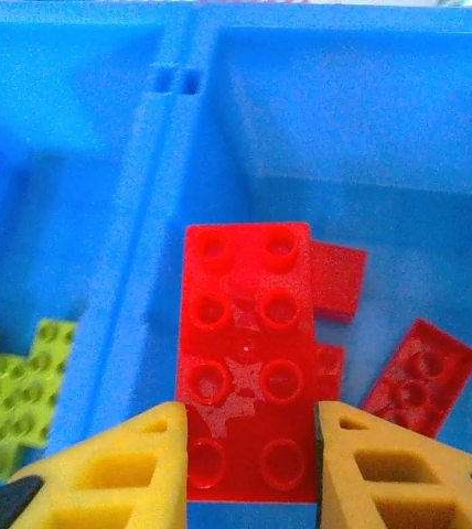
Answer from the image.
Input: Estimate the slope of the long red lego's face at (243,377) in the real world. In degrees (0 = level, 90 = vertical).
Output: 2°
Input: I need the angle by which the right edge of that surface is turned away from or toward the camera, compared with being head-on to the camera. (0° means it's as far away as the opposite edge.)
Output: 8° toward
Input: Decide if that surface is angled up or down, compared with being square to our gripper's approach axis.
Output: Up
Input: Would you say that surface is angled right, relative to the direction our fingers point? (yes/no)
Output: No
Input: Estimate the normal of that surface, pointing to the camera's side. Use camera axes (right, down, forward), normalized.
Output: [-0.15, -0.31, -0.94]
